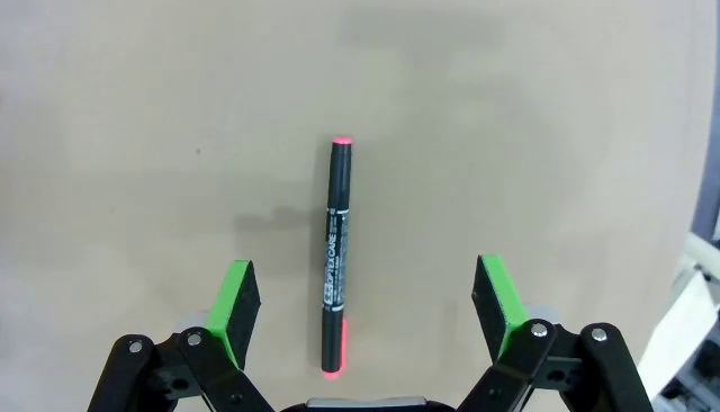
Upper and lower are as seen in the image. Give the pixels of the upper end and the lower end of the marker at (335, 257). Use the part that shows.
(341, 136) and (331, 378)
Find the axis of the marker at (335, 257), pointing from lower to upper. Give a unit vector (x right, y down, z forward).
[0.05, -0.96, -0.28]
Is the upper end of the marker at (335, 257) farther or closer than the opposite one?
Closer.
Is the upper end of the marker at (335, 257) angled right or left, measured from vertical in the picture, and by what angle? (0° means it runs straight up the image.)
2° right.
